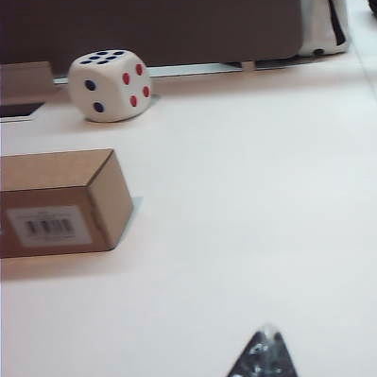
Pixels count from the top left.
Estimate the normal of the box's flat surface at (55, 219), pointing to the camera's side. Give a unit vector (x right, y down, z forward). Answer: (-0.20, 0.52, -0.83)
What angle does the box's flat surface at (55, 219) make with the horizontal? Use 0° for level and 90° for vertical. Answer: 87°
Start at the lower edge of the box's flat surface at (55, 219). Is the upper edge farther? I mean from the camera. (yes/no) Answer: no
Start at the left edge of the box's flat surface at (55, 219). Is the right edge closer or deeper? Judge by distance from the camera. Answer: closer
